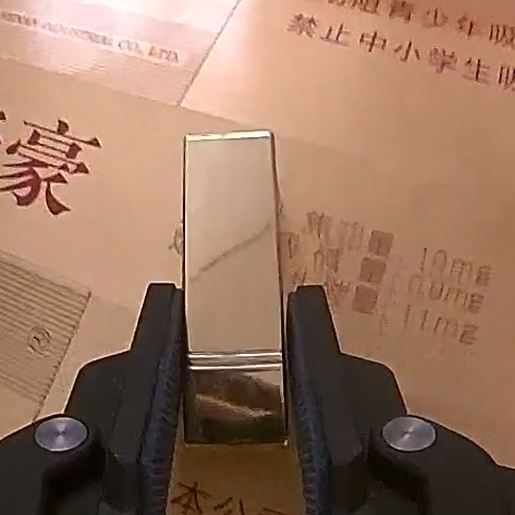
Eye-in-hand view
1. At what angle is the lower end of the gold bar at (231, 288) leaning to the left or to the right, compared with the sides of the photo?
right by 1 deg
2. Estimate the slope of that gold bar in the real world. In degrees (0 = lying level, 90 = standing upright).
4 deg
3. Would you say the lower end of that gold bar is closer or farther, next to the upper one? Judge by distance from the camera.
closer
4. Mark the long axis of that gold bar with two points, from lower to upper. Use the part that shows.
(235, 443) and (227, 131)
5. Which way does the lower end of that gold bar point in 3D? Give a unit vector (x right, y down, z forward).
(0.04, 0.95, -0.32)
